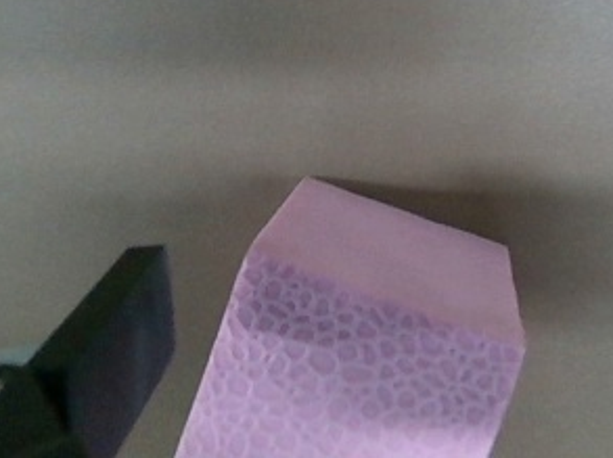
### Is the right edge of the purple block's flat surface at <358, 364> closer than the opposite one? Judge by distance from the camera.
Yes

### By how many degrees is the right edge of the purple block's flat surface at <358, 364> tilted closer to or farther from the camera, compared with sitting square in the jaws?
1 deg closer to the camera

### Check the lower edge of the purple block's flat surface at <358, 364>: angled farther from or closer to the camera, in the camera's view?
Farther from the camera

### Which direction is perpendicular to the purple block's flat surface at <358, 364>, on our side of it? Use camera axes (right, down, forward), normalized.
x=-0.20, y=0.25, z=-0.95

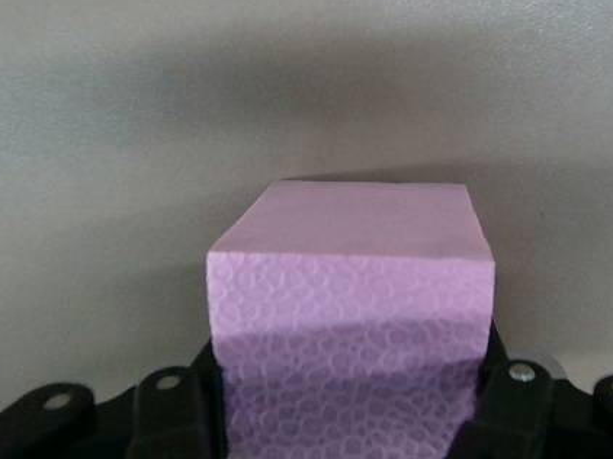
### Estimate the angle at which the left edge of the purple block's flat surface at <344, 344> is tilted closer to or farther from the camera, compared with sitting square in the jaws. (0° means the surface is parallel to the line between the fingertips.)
2 deg farther from the camera

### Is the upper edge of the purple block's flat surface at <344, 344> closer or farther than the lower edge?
Closer

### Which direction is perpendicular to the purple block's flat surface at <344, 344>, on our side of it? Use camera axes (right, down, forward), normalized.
x=-0.17, y=0.35, z=-0.92

